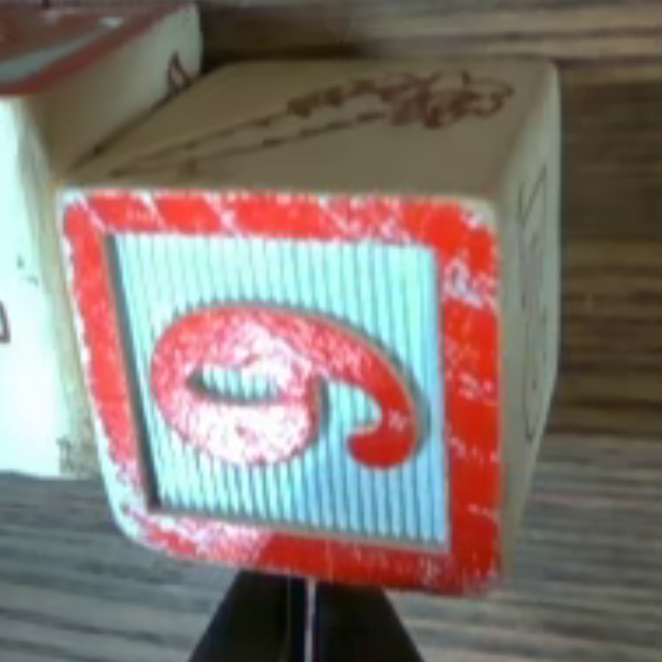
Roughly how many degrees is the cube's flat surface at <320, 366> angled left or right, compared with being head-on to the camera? left by 20°
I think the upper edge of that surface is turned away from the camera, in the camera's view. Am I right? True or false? false
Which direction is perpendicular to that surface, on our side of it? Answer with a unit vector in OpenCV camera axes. x=-0.29, y=0.48, z=-0.83
